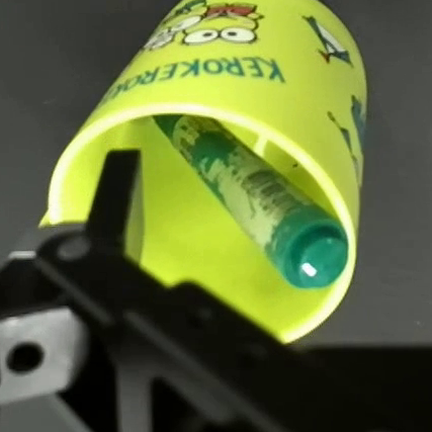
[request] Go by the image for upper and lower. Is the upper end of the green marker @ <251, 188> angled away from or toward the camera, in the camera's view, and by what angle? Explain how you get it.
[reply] Ends: upper <167, 104>; lower <338, 276>
Axis, lower to upper (right, down, forward): [-0.39, -0.46, 0.79]
Result: away by 54 degrees
